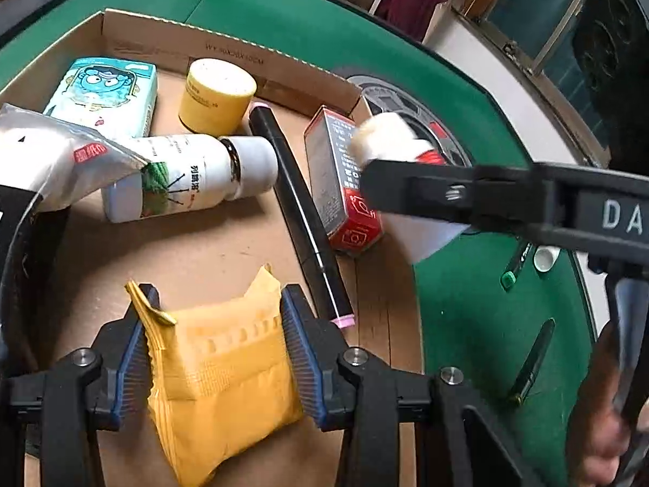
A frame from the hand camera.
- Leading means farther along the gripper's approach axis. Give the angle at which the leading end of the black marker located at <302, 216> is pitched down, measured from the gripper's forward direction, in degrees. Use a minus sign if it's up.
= -43
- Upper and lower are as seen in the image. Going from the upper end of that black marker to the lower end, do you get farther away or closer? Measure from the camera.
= closer
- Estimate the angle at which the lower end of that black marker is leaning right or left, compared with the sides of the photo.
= 18 degrees right
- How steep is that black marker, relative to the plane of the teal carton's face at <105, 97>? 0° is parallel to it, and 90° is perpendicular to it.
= 2 degrees
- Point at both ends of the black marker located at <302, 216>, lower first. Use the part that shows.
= <336, 330> and <261, 103>
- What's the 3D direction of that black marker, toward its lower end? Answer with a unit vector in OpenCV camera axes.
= (0.30, 0.89, -0.34)
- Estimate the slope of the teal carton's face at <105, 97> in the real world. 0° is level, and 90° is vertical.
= 1 degree
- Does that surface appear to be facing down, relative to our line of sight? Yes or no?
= no
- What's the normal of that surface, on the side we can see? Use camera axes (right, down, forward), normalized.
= (0.51, -0.49, -0.71)
